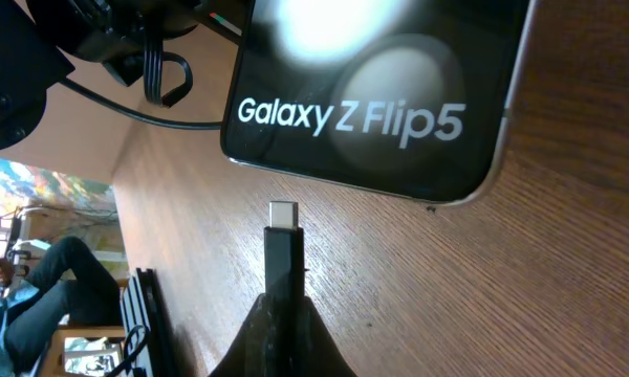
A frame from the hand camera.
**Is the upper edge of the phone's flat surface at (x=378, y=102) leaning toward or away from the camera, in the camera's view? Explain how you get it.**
Normal (right, down, forward): (-0.52, -0.11, -0.84)
Result: Away from the camera.

